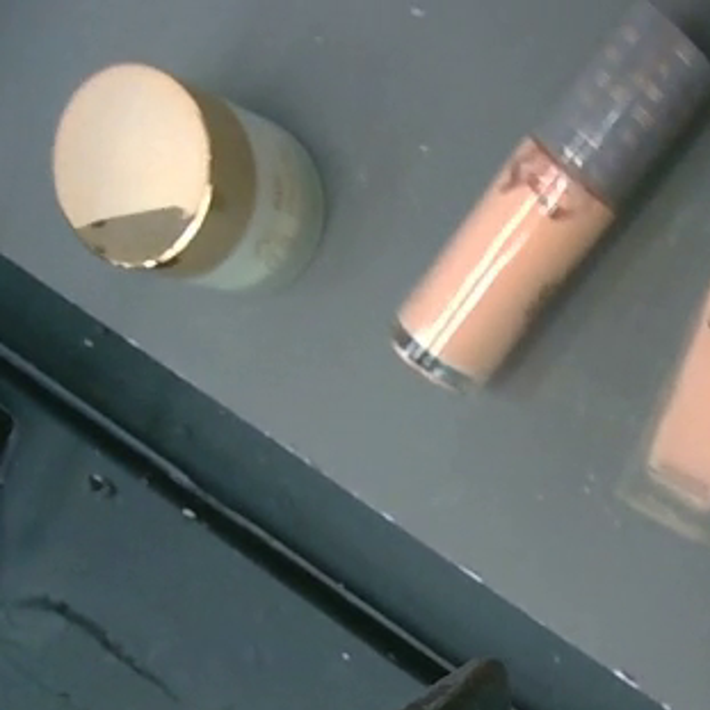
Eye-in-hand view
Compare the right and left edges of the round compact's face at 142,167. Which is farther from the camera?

Left

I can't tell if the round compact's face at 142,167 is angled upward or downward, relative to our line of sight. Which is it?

Up

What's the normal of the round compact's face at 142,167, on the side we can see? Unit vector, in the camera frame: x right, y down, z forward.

x=-0.55, y=-0.10, z=-0.83

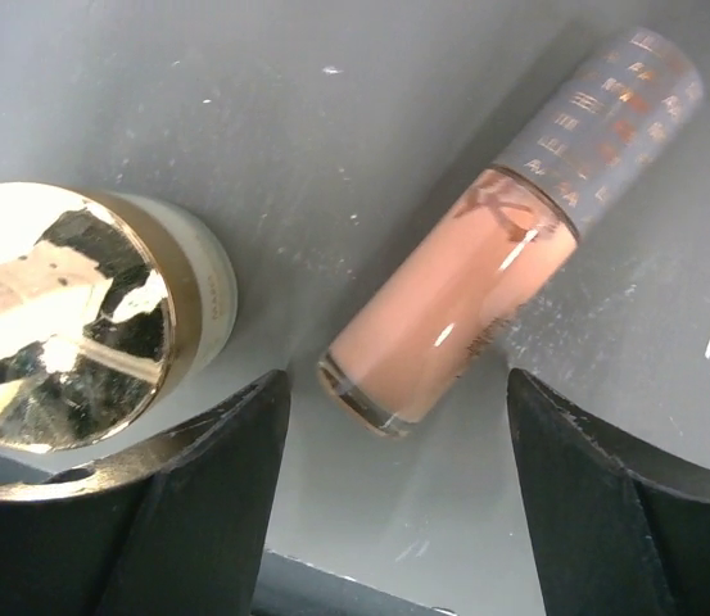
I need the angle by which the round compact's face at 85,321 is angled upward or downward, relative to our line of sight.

9 degrees down

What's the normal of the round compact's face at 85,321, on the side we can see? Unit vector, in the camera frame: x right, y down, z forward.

x=-0.01, y=0.12, z=-0.99

